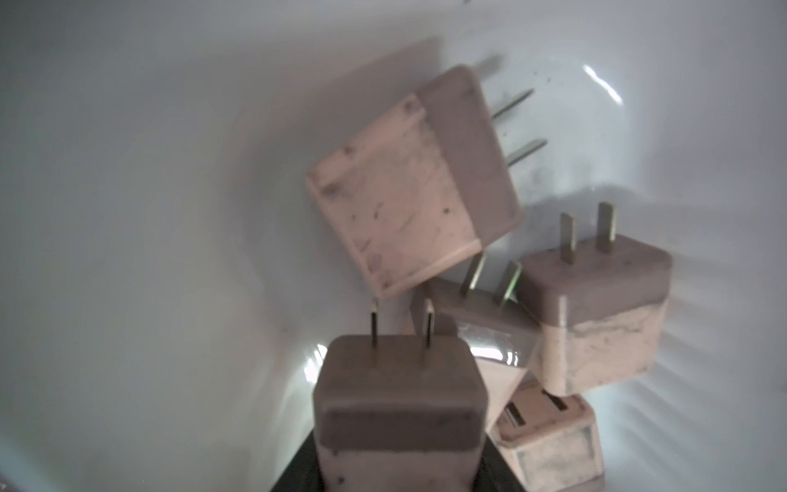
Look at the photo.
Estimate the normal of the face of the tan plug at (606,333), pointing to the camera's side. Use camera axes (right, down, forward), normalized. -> [0.06, 0.32, -0.95]
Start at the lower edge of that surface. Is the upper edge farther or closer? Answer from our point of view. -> Closer
